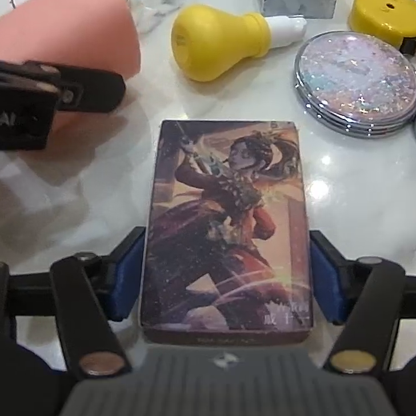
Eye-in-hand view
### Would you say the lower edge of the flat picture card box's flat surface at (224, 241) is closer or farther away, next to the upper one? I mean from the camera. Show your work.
Normal (right, down, forward): (-0.04, -0.49, -0.87)
Result: closer

